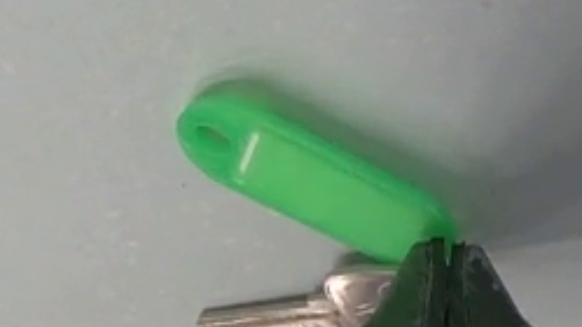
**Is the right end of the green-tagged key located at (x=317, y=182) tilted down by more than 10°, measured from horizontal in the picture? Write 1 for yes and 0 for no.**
1

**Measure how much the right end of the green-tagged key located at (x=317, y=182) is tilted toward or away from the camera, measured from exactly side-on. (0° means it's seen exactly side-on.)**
Away from the camera by 6°

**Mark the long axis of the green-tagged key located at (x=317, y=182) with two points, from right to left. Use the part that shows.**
(x=445, y=255) and (x=186, y=107)

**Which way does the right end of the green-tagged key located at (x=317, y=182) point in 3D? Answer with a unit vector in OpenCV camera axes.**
(0.86, 0.50, 0.07)

